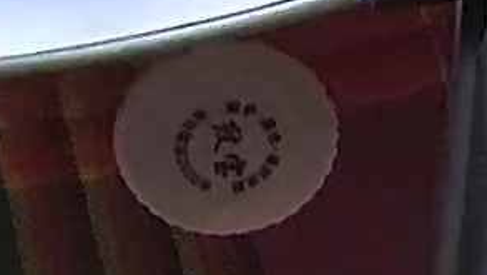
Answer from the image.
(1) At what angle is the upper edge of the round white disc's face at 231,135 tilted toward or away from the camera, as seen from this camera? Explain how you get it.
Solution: Normal (right, down, forward): x=0.14, y=0.11, z=-0.98
Result: 6 degrees toward
